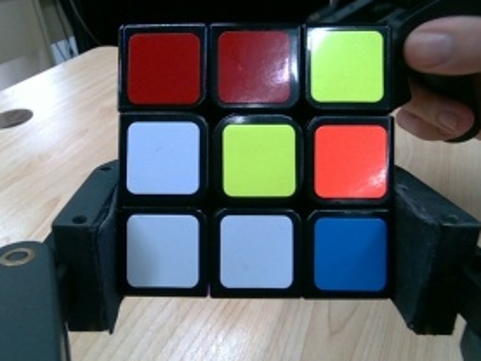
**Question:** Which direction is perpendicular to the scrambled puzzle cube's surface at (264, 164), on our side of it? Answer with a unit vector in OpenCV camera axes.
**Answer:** [0.07, 0.02, -1.00]

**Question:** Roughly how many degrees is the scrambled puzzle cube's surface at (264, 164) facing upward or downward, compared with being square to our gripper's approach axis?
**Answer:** Up by 17 deg.

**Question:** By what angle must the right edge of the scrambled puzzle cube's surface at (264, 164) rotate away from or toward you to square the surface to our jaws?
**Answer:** Turn it away from me by 1 deg.

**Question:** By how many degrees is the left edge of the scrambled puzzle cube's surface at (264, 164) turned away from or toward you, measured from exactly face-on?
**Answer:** Toward by 8 deg.

